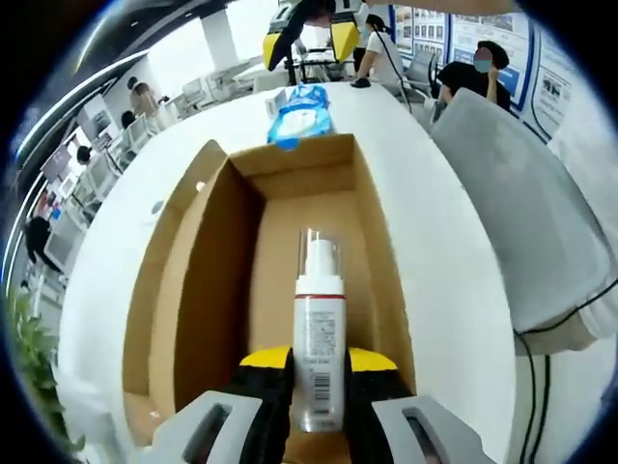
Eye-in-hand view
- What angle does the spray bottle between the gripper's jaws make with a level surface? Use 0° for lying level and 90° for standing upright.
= 6 deg
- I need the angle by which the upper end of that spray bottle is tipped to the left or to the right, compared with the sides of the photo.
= 0 deg
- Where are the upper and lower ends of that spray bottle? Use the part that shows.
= (320, 229) and (319, 432)
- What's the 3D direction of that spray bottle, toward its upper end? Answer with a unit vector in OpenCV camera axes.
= x=0.03, y=-0.87, z=0.49
